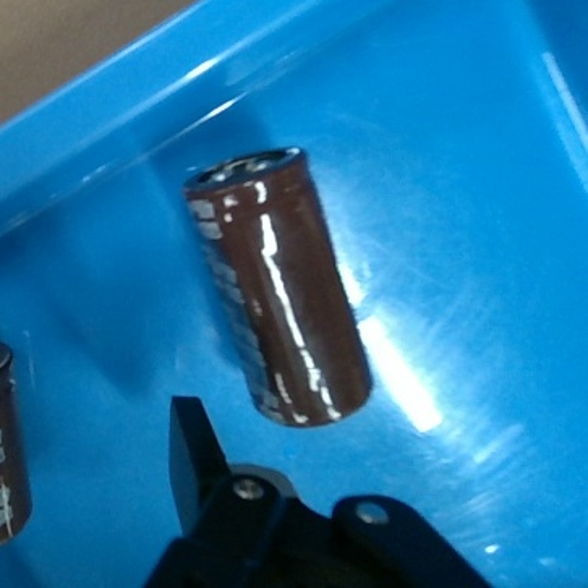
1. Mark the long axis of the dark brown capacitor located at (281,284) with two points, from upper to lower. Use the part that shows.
(244,155) and (320,424)
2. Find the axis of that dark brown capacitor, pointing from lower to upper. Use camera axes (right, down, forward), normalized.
x=-0.22, y=-0.89, z=-0.41
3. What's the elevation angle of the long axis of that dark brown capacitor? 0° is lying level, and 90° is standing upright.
2 degrees
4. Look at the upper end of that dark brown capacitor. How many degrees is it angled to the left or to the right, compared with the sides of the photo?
16 degrees left
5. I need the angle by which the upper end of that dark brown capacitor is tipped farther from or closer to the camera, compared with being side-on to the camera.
24 degrees closer
